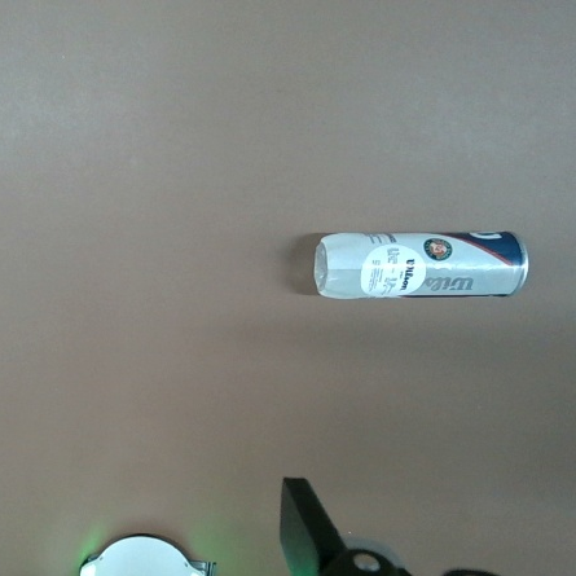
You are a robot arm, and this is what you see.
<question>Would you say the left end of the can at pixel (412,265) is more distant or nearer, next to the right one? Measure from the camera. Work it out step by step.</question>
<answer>Ends: left (315,268); right (527,262)
Axis, right to left (right, down, forward): (-0.98, 0.02, -0.19)
Result: Nearer</answer>
